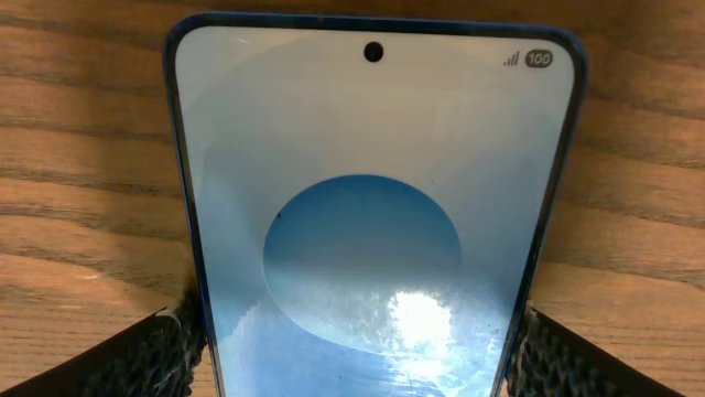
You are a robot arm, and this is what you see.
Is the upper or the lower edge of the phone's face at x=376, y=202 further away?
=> lower
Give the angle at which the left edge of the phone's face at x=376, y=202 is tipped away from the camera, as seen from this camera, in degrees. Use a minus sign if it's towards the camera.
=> -4
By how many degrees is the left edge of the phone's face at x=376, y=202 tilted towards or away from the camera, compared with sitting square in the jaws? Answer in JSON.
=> {"direction": "none", "degrees": 0}
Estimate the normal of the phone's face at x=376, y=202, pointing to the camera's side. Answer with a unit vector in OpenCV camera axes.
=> (0.00, 0.37, -0.93)
